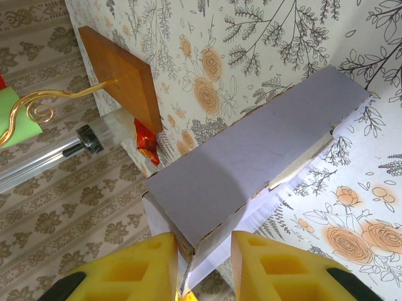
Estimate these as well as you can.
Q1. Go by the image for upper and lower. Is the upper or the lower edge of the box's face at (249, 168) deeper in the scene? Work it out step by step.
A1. Normal (right, down, forward): (0.09, -0.54, -0.84)
Result: The upper edge.

